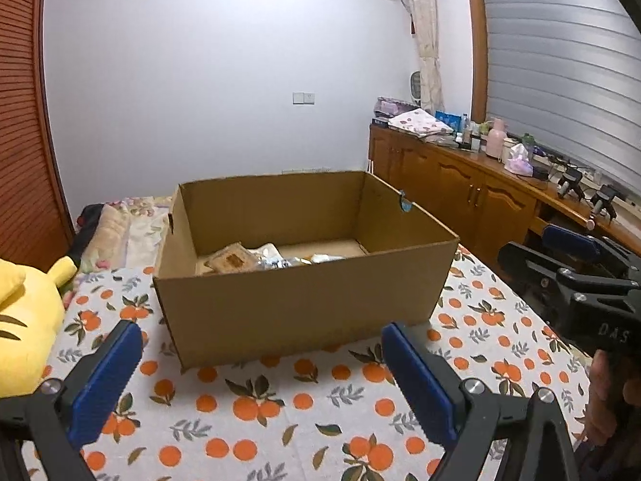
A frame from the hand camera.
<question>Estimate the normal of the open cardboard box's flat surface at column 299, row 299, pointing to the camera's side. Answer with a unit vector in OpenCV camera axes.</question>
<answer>[0.33, 0.52, -0.78]</answer>
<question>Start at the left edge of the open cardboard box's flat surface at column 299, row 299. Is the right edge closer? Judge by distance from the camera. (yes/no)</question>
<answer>no</answer>
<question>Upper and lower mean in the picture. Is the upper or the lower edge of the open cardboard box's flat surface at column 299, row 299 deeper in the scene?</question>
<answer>lower</answer>
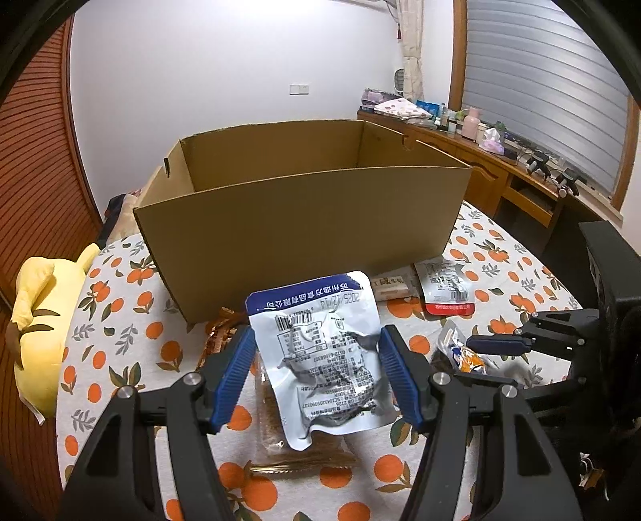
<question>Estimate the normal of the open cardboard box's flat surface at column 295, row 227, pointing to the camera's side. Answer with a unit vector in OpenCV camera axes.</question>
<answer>[0.38, 0.64, -0.67]</answer>
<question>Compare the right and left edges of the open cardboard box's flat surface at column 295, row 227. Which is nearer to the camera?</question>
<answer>left</answer>
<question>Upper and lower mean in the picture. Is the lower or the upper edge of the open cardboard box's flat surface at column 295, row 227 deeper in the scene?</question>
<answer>lower</answer>
